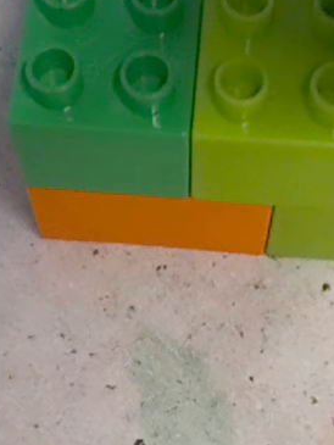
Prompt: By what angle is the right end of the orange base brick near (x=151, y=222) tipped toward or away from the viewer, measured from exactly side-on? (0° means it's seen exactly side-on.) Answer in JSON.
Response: {"direction": "toward", "degrees": 6}

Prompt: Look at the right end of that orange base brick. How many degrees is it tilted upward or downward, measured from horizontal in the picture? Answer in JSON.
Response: {"direction": "down", "degrees": 4}

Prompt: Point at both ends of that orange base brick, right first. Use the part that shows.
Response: (x=271, y=231) and (x=28, y=212)

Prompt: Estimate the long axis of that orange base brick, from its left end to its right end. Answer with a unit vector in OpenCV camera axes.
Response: x=0.99, y=0.07, z=-0.08

